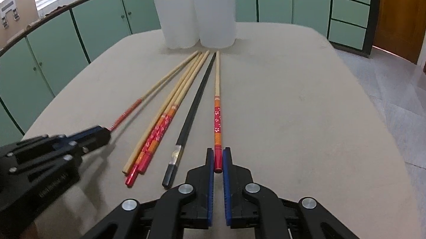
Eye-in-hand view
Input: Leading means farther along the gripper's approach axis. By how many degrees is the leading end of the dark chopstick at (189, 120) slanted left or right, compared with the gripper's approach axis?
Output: 9° right
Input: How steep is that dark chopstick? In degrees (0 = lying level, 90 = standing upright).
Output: 1°
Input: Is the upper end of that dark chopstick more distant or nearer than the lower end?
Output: more distant
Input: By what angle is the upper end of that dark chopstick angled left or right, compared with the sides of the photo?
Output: 20° right
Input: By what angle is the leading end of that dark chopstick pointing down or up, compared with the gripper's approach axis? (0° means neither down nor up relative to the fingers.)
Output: 25° up
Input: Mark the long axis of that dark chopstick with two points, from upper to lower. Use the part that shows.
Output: (215, 53) and (165, 188)
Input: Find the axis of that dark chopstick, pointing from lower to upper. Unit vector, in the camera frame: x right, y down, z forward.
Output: x=0.17, y=-0.69, z=0.70
